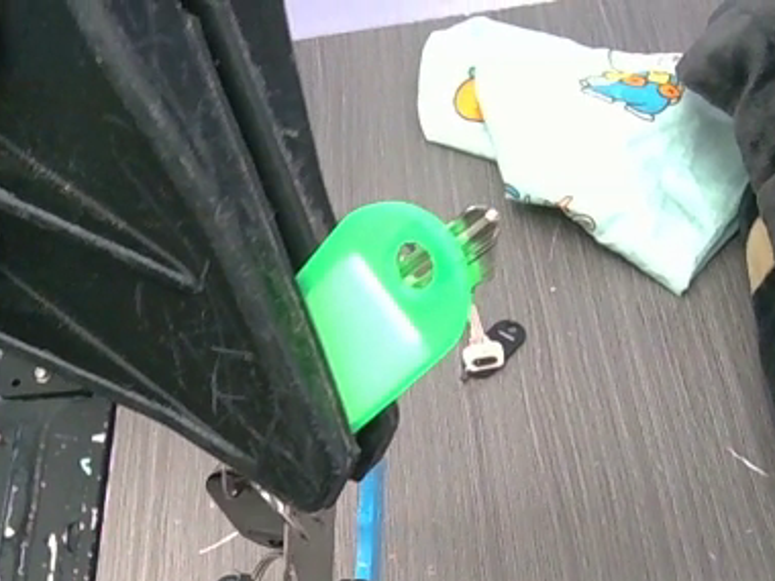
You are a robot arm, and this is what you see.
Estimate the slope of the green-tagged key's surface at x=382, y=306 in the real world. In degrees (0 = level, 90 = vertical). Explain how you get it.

Normal (right, down, forward): [-0.50, 0.22, -0.84]
Up: [-0.07, -0.65, -0.76]
Result: 58°

